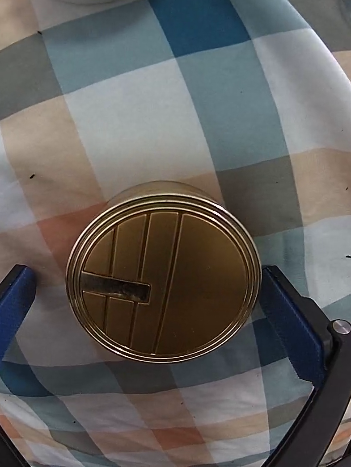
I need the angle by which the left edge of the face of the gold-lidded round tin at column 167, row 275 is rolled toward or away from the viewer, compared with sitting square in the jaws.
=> 3 degrees away from the viewer
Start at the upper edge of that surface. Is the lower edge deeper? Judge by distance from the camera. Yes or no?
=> yes
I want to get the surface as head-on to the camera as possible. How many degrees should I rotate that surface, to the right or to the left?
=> turn it 2 degrees to the left
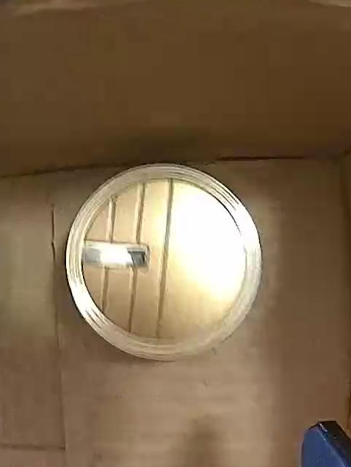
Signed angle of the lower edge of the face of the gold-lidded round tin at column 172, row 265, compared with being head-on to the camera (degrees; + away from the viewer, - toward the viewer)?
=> -1
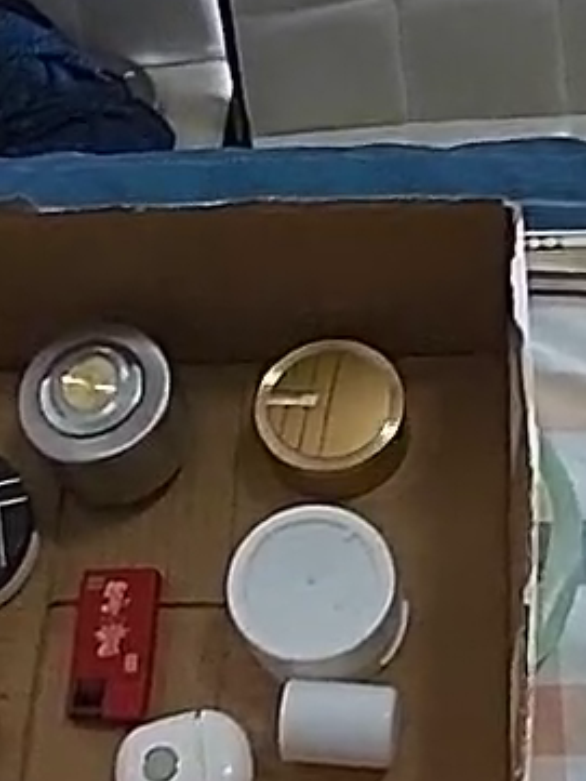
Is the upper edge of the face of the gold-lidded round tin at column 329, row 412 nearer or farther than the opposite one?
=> farther
